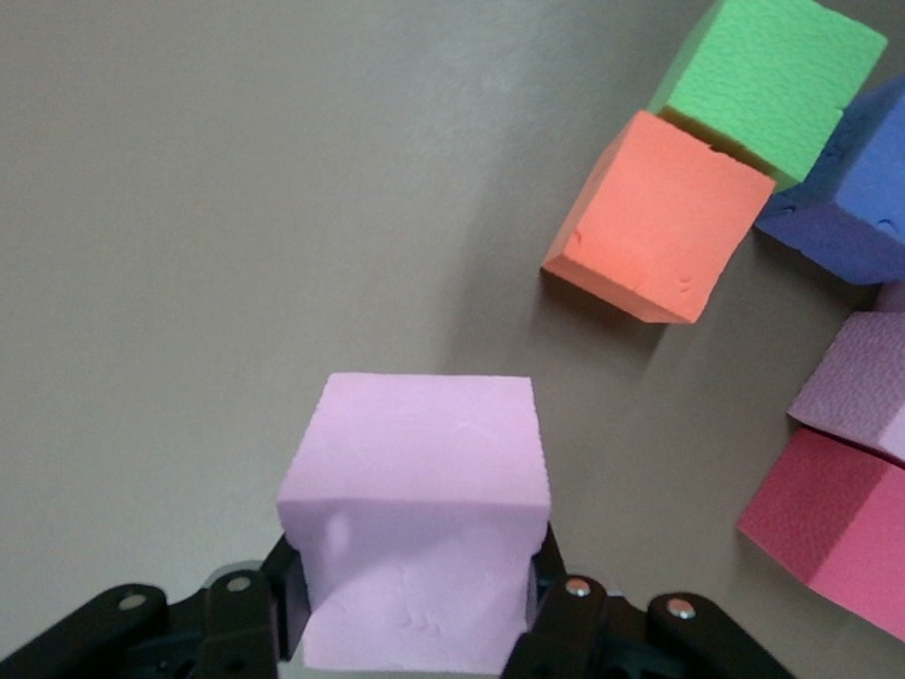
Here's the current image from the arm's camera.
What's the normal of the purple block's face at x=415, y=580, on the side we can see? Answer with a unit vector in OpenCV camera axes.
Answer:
[-0.02, 0.38, -0.93]
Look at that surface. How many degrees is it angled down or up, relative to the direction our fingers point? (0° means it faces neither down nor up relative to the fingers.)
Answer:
down by 18°
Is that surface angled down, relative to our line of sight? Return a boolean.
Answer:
true
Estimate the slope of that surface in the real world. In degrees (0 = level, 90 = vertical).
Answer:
18°
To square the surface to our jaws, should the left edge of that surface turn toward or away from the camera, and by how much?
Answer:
turn it toward the camera by 1°
